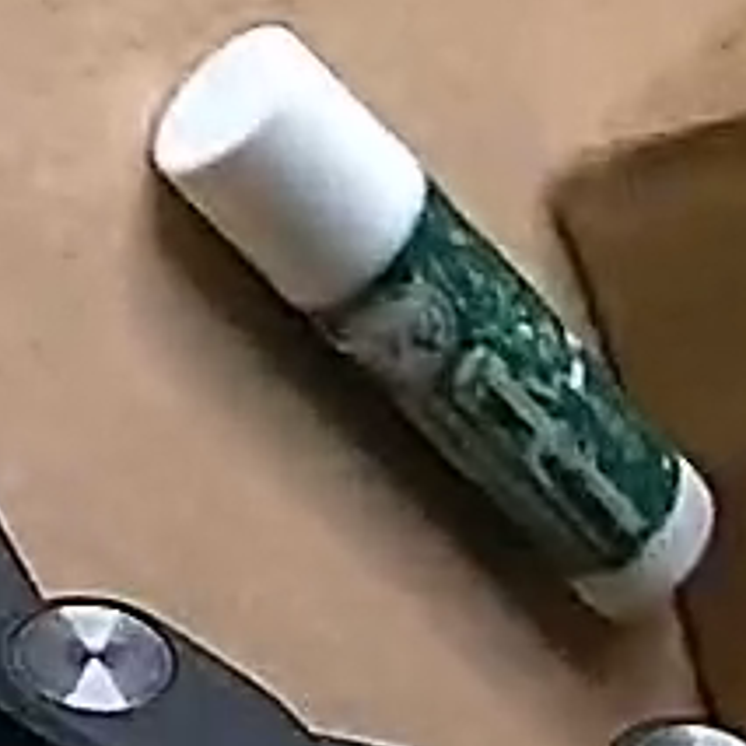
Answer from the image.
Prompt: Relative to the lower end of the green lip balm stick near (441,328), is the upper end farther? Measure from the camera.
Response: Nope

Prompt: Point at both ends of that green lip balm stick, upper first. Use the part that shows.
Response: (187,76) and (684,583)

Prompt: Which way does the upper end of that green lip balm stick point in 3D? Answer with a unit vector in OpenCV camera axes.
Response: [-0.61, -0.58, -0.54]

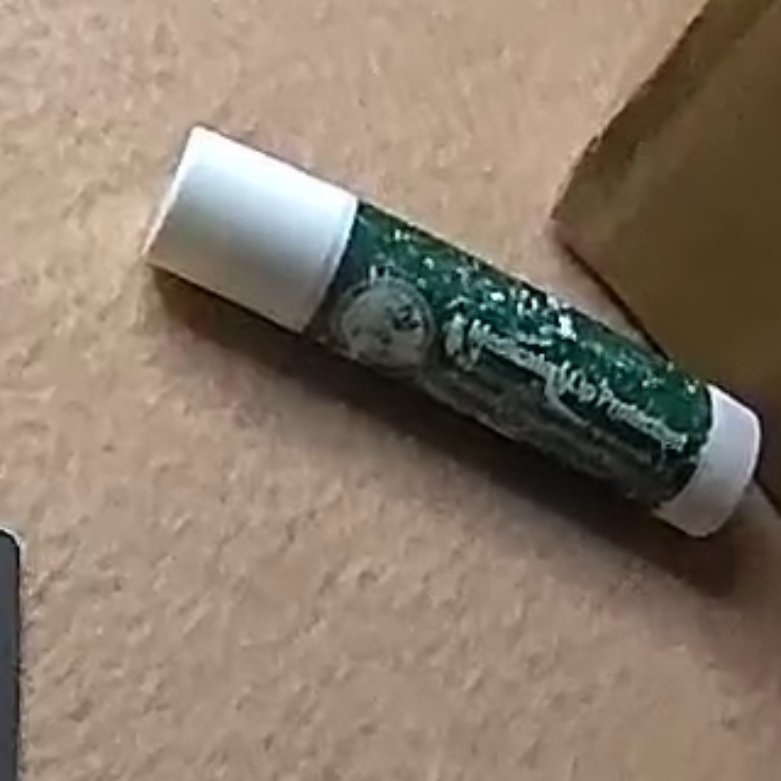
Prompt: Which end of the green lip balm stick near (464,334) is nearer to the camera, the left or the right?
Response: Left

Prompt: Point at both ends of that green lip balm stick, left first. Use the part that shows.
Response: (164,192) and (754,492)

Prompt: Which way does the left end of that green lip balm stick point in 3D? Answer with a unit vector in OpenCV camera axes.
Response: [-0.89, -0.41, -0.22]

